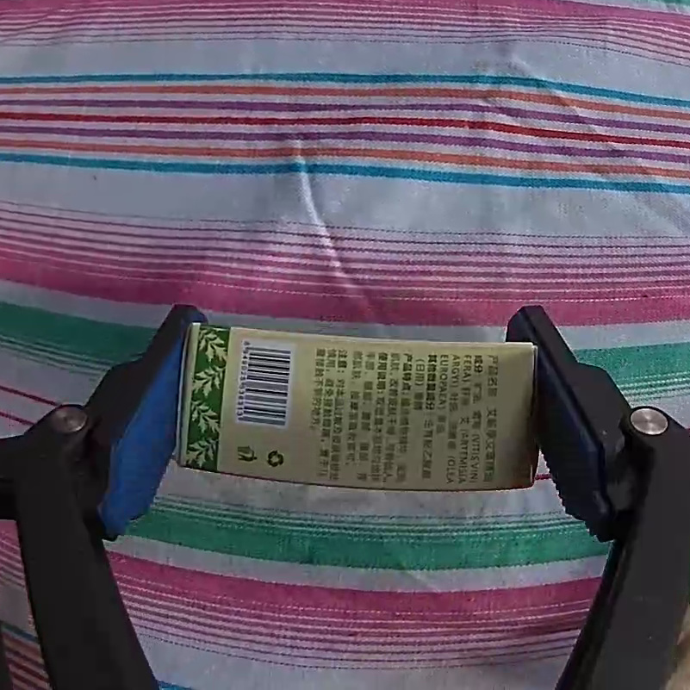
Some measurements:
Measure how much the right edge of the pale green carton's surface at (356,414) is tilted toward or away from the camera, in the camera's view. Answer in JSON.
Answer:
{"direction": "toward", "degrees": 4}
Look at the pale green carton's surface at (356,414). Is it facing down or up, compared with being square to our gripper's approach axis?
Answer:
Up
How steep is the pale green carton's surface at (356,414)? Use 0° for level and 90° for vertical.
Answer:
3 degrees
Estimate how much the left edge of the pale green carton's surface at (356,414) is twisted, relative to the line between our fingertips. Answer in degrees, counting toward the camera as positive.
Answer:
-4
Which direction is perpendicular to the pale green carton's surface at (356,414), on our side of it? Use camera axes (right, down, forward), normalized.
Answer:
(-0.09, -0.11, -0.99)
